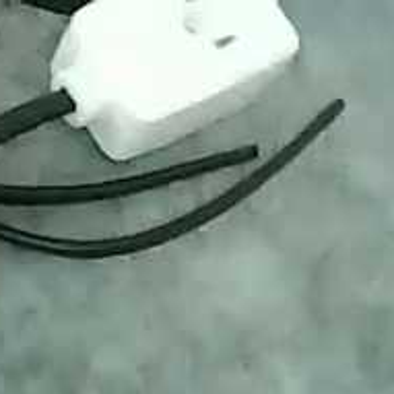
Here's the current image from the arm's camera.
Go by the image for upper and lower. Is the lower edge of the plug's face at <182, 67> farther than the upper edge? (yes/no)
no
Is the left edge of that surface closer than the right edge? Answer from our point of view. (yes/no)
yes
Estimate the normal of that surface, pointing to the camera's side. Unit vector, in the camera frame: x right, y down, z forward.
[0.40, -0.51, -0.77]
